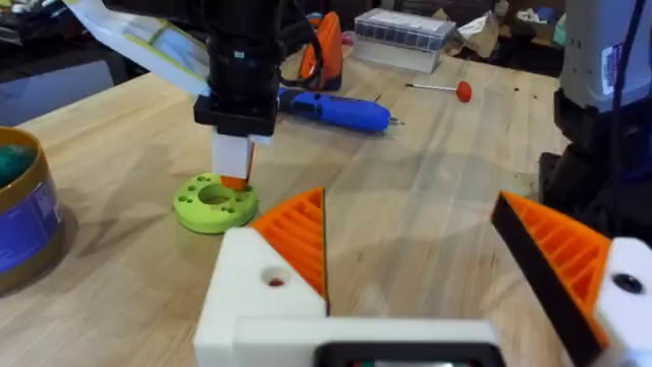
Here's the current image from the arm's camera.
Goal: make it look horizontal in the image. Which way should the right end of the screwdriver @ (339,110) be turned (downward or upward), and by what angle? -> turn it 12 degrees upward
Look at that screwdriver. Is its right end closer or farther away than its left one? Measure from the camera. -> closer
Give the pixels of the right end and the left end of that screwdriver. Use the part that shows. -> (401,123) and (277,97)
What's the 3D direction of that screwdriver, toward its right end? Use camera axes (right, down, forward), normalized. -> x=0.94, y=0.25, z=-0.24
